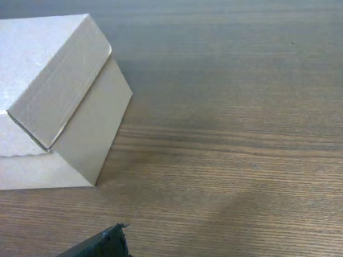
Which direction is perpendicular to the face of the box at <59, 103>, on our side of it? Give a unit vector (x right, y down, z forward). [0.94, -0.03, -0.35]
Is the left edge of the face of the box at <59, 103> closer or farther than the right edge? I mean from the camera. Closer.
